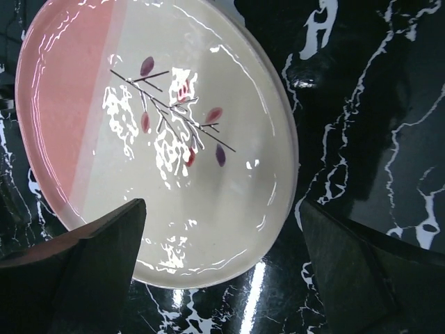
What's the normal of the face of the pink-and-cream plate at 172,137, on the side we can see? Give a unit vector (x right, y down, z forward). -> x=-0.37, y=0.34, z=-0.86
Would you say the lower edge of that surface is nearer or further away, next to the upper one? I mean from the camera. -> further away
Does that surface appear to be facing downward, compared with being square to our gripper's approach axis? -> no
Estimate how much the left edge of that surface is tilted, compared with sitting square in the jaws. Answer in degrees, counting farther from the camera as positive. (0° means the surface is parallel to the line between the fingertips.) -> 21
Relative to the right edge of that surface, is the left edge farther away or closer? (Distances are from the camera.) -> farther away
